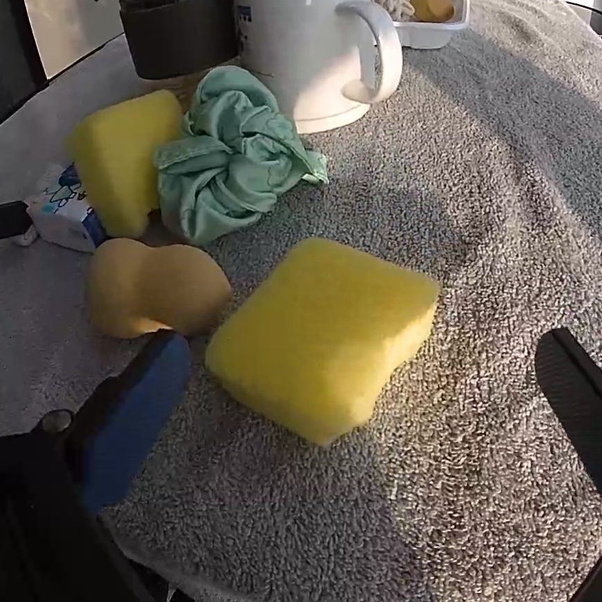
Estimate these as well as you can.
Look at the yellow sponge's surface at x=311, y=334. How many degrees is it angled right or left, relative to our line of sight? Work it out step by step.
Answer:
Normal (right, down, forward): (-0.15, -0.58, -0.80)
Result: left by 9 deg
